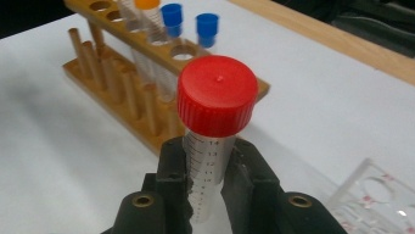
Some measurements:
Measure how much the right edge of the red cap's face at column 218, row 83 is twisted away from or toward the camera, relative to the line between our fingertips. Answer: toward by 1°
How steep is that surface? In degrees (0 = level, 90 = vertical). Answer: 10°
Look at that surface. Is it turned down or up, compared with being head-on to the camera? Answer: up
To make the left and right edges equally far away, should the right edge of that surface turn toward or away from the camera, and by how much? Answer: turn it toward the camera by 8°
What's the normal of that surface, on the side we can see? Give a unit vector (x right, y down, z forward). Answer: x=0.07, y=-0.56, z=-0.83
